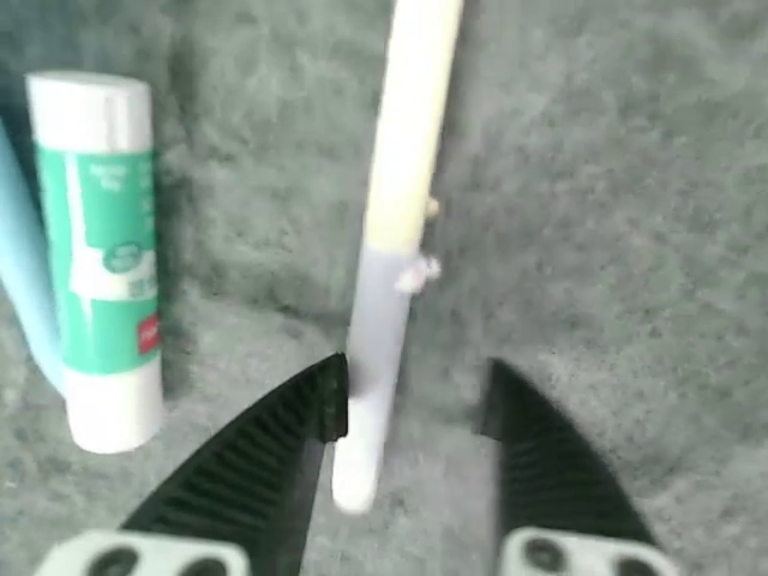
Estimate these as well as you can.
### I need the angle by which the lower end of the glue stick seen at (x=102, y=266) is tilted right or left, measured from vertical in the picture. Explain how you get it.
Ends: lower (x=117, y=452); upper (x=87, y=73)
Result: right by 5 degrees

